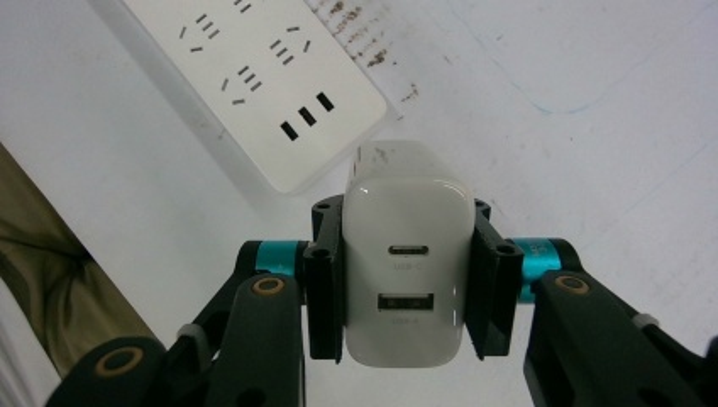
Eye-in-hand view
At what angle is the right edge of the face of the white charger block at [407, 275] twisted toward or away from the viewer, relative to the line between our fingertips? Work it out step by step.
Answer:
Normal (right, down, forward): (0.01, 0.30, -0.95)
Line between the fingertips: (1.00, 0.01, 0.01)
Result: 0°
